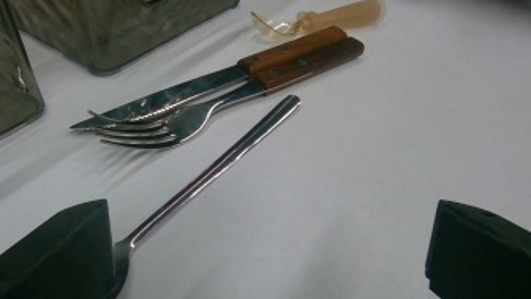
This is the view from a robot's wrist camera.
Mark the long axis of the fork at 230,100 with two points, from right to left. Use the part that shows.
361,41 and 106,156
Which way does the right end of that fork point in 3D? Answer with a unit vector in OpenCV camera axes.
[0.74, -0.41, 0.53]
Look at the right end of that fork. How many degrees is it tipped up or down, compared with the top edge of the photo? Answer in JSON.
{"direction": "up", "degrees": 24}
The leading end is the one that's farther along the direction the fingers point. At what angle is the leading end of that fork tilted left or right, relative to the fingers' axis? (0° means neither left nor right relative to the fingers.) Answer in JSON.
{"direction": "right", "degrees": 55}
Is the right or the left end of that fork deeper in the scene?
Right.
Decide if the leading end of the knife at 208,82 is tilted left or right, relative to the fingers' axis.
Right.
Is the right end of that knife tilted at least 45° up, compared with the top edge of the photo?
Nope.
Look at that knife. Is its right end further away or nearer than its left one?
Further away.
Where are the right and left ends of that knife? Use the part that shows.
345,30 and 75,134
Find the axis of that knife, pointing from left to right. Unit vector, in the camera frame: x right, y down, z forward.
[0.75, -0.39, 0.53]
